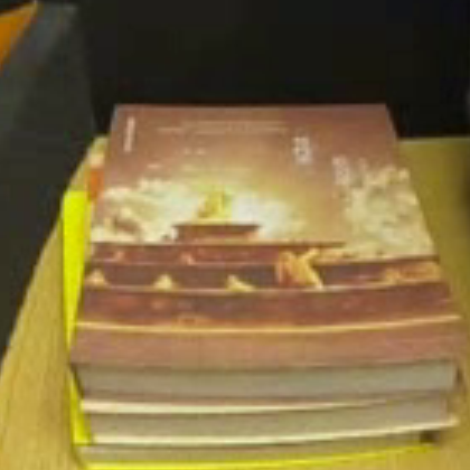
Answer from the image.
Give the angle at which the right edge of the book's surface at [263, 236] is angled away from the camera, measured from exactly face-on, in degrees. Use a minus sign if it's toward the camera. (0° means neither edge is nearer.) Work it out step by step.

Normal (right, down, forward): x=0.02, y=-0.73, z=-0.68
Result: 2

